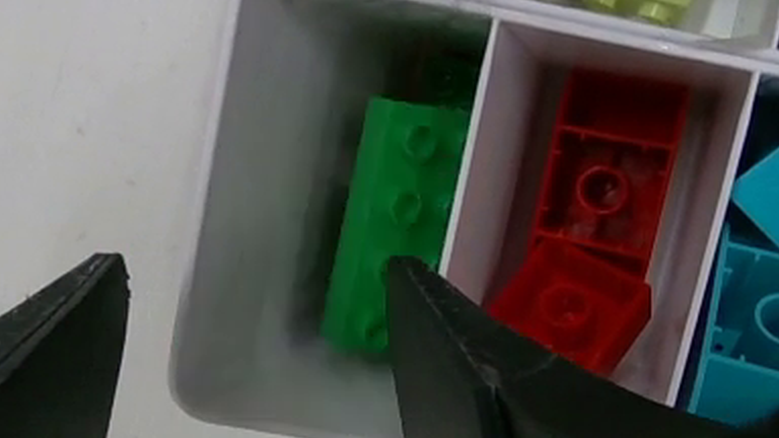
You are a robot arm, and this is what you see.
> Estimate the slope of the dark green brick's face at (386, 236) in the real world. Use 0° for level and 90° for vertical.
26 degrees
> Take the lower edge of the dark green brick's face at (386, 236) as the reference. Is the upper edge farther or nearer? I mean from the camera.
nearer
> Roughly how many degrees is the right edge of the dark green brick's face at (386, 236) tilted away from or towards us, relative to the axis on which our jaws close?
3 degrees away
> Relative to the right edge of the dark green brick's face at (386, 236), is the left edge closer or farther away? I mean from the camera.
closer
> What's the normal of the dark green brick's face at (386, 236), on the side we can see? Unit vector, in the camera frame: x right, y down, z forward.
[0.17, 0.14, -0.97]
